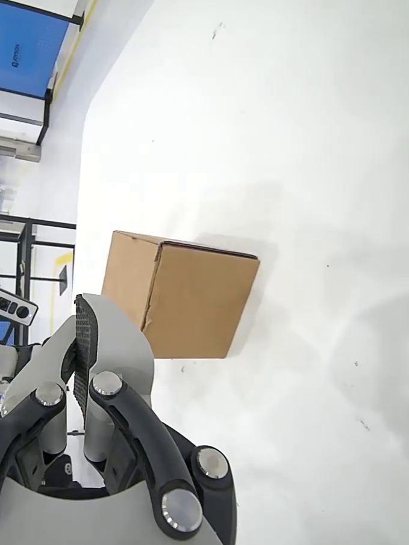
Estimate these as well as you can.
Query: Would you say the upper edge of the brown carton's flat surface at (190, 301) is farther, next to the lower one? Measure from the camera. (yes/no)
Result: No.
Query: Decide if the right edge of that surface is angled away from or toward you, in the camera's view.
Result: Away.
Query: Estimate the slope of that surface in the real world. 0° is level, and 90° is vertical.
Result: 87 deg.
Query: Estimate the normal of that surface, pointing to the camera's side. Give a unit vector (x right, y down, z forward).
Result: (0.57, 0.26, -0.78)
